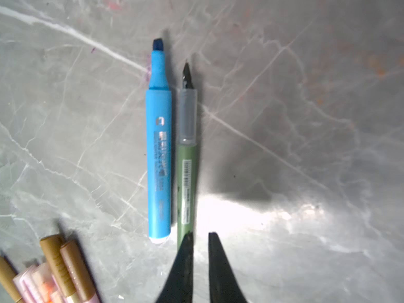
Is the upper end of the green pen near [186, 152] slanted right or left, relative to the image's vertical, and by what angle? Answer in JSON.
{"direction": "right", "degrees": 1}
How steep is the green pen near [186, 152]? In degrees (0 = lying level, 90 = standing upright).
2°
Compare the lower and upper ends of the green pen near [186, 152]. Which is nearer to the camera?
Upper
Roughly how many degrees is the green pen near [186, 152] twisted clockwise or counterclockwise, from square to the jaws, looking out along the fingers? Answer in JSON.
{"direction": "clockwise", "degrees": 2}
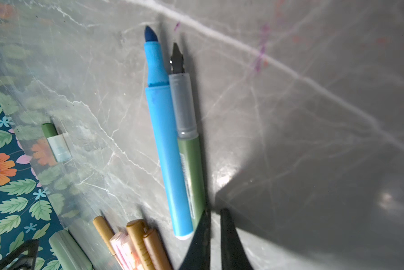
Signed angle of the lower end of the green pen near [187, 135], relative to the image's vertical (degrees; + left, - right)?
-8
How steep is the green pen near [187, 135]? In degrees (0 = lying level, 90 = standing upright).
1°
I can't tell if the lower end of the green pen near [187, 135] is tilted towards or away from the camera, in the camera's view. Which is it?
Away
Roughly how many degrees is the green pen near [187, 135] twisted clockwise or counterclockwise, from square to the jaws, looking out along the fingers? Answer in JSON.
{"direction": "counterclockwise", "degrees": 6}
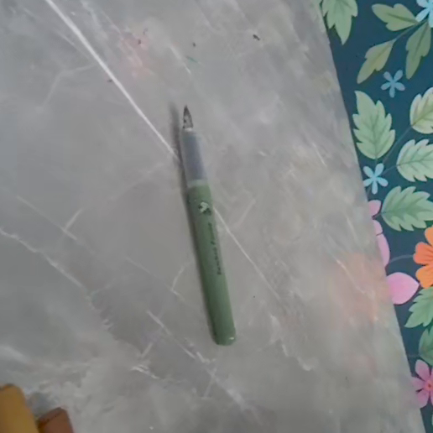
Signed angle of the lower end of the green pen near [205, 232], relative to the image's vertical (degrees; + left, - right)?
-11
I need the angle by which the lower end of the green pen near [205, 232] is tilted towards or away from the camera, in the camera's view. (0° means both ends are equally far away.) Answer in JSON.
{"direction": "towards", "degrees": 21}
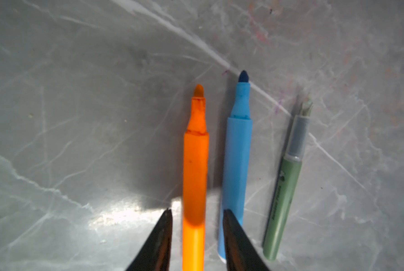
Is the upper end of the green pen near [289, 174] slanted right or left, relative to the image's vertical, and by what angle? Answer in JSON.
{"direction": "right", "degrees": 14}
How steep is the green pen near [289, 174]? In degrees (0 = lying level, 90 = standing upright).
4°
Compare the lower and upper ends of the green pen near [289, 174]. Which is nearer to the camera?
Upper
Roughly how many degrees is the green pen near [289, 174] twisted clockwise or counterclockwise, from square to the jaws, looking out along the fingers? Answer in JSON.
{"direction": "clockwise", "degrees": 12}
